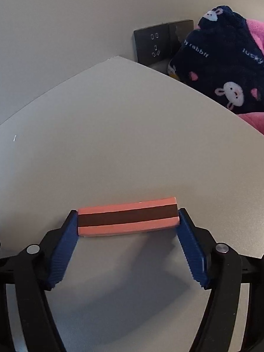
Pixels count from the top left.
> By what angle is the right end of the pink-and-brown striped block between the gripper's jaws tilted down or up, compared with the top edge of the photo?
Up by 8 degrees
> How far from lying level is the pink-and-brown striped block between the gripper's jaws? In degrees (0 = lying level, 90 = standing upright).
1 degree
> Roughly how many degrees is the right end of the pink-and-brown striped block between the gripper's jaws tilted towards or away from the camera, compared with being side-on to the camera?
Towards the camera by 7 degrees
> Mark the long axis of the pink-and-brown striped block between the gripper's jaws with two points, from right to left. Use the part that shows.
(178, 210) and (77, 225)
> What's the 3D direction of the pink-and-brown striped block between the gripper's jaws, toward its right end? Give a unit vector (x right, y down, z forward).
x=0.98, y=-0.17, z=-0.06
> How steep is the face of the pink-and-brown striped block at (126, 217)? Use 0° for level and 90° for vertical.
3 degrees
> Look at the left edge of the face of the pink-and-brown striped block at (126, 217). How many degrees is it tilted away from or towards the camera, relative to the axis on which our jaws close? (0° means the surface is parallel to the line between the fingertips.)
Away from the camera by 8 degrees
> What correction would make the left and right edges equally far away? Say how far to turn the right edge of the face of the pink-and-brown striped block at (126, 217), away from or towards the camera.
Turn it away from the camera by 9 degrees
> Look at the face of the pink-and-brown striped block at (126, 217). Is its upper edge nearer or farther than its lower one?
Farther
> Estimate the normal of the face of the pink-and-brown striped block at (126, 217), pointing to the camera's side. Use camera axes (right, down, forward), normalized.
x=-0.13, y=-0.43, z=-0.90
